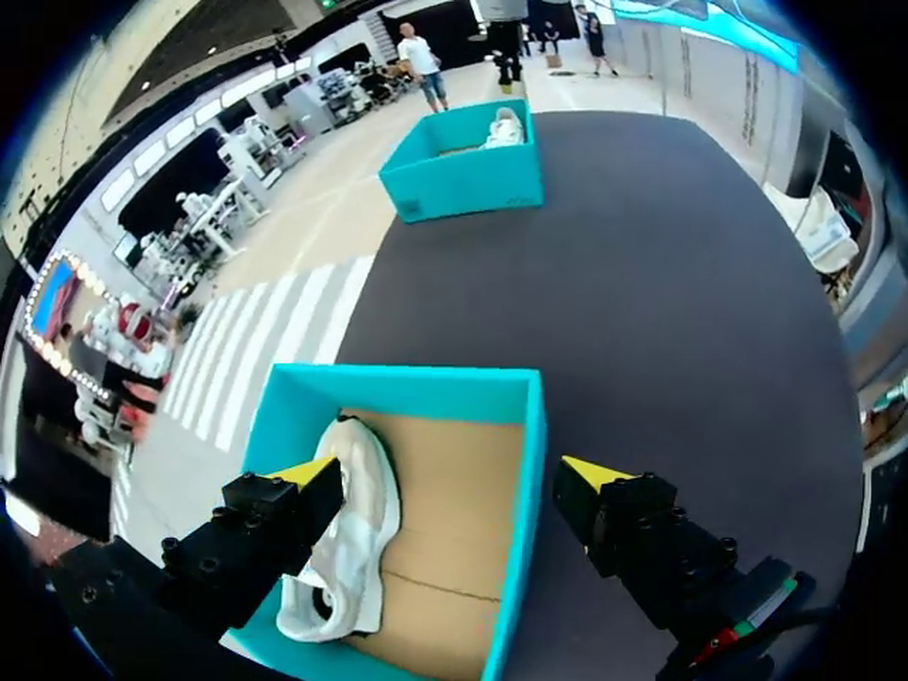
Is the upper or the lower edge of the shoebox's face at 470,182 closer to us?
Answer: Upper.
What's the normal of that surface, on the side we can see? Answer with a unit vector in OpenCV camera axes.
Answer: (-0.14, 0.88, -0.46)
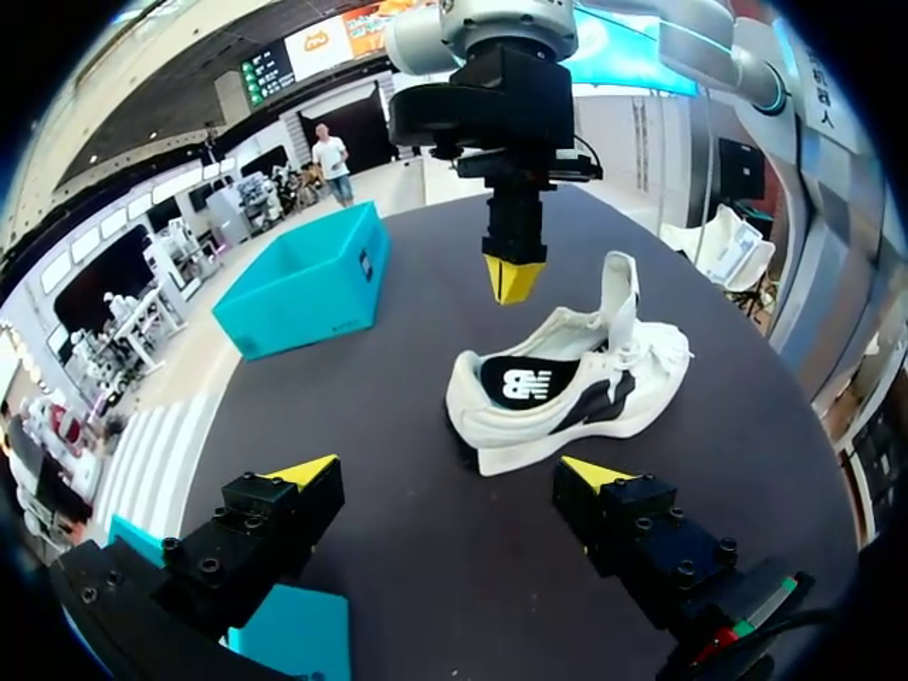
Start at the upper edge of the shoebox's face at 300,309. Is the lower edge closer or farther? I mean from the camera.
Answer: Farther.
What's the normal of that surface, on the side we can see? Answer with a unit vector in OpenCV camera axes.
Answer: (0.11, 0.66, -0.74)
